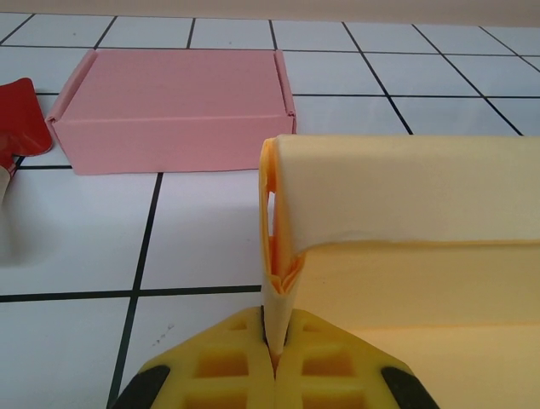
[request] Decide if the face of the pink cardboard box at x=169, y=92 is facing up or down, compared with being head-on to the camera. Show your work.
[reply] Normal (right, down, forward): (0.04, -0.67, -0.74)
Result: up
